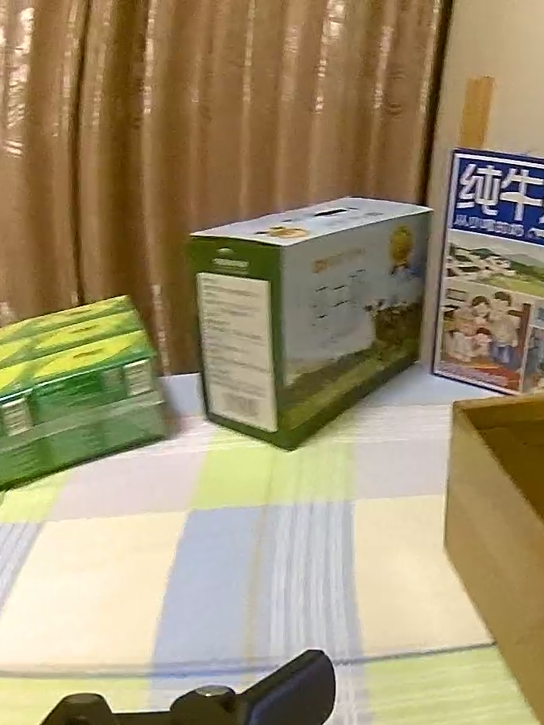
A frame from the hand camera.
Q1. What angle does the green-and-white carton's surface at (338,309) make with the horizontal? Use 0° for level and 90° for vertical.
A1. 90°

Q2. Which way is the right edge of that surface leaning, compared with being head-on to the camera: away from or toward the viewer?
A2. away

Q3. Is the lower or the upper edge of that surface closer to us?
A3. upper

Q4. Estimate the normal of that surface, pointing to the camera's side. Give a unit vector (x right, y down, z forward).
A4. x=0.75, y=0.20, z=-0.63

